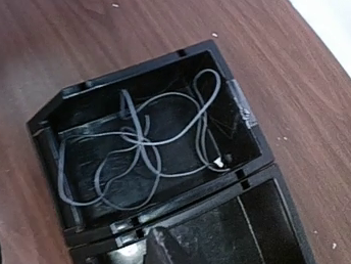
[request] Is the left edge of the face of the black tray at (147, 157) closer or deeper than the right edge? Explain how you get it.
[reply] Normal (right, down, forward): [0.22, -0.25, -0.94]
Result: closer
